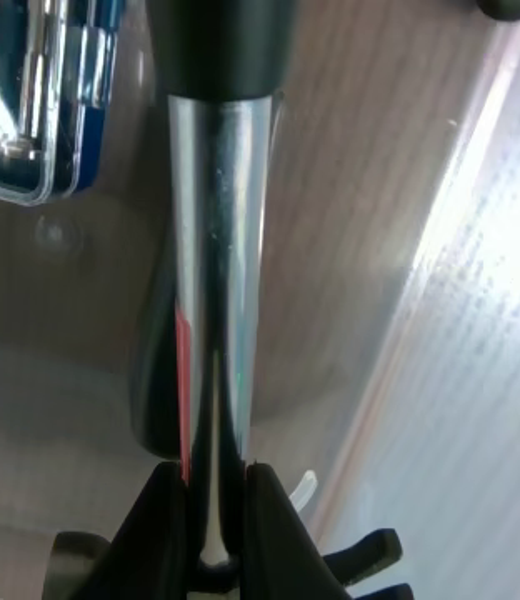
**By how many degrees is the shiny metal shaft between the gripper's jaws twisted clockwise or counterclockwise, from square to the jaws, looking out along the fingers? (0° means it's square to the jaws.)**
0°

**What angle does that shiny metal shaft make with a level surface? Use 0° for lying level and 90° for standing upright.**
4°

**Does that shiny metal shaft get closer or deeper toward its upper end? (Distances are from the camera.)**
closer

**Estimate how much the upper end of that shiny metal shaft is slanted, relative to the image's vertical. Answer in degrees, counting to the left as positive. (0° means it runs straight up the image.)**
-1

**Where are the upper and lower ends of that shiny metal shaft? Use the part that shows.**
column 220, row 98 and column 214, row 567

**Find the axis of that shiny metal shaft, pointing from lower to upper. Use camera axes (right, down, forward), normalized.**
x=0.04, y=-0.90, z=-0.43

